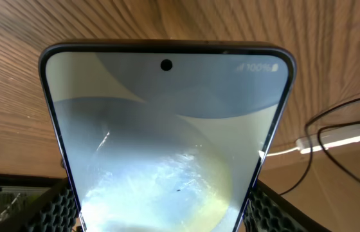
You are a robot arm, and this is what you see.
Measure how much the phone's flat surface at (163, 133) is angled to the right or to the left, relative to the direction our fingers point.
left by 1°

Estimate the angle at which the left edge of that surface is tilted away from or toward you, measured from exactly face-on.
toward by 1°

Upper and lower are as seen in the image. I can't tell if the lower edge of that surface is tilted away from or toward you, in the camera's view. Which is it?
away

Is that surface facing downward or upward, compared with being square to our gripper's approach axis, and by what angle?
down by 3°

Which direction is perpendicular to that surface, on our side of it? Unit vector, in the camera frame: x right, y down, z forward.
(0.09, 0.48, -0.87)

